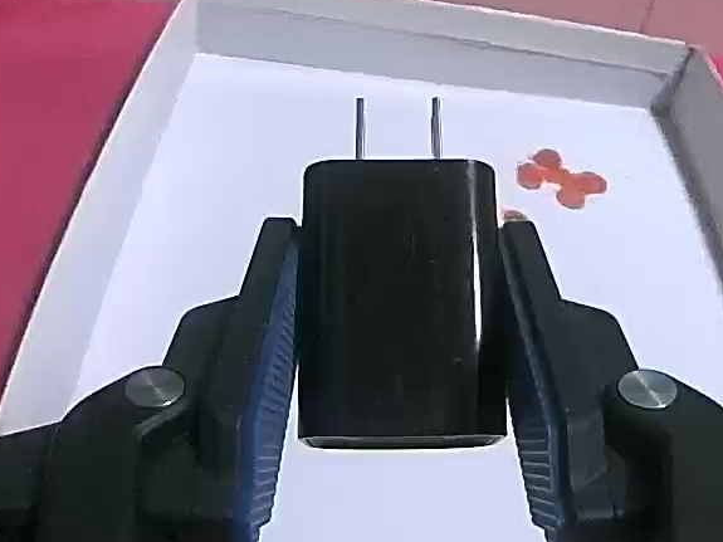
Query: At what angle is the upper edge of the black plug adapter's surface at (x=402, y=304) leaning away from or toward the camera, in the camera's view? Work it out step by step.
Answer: Normal (right, down, forward): [-0.11, -0.15, -0.98]
Result: Away by 6°.
